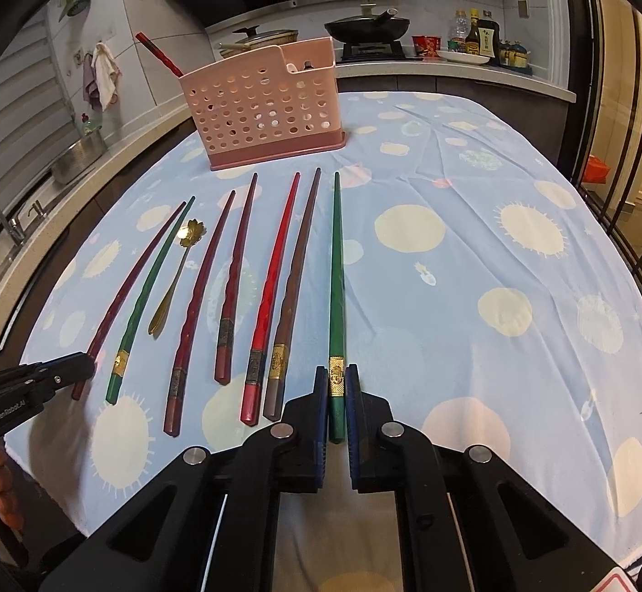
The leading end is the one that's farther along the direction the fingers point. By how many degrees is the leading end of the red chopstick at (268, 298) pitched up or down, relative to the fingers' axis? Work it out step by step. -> Ends: upper (298, 172); lower (248, 425)
Axis, lower to upper (right, down, forward): x=0.05, y=-0.78, z=0.62
Fingers: x=0.06, y=-0.22, z=0.97
Result: up by 39 degrees
